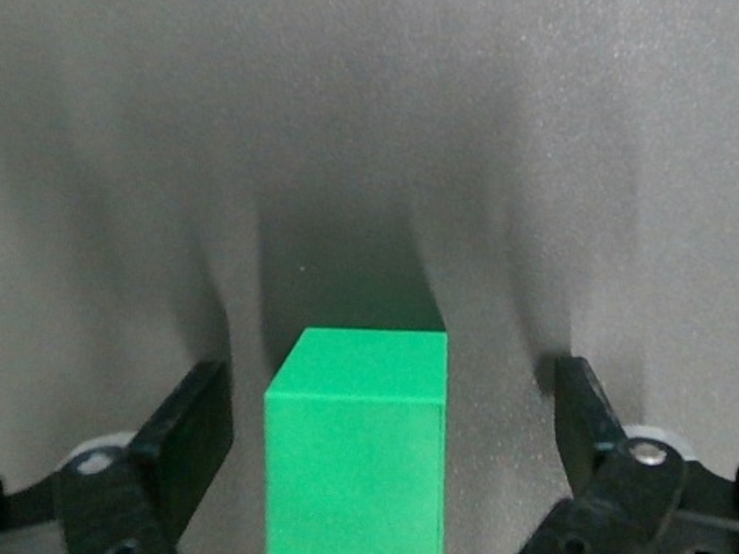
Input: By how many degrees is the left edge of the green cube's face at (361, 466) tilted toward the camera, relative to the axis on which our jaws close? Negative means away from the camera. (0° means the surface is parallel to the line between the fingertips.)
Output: 0
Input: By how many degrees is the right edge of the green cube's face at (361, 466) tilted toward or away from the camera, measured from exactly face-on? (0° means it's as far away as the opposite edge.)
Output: 7 degrees toward.
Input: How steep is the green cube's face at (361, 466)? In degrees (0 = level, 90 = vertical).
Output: 4 degrees.
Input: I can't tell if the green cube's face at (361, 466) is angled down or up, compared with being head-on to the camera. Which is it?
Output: Down.
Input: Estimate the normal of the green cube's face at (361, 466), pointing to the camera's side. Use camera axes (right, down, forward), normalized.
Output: [-0.10, 0.20, -0.97]
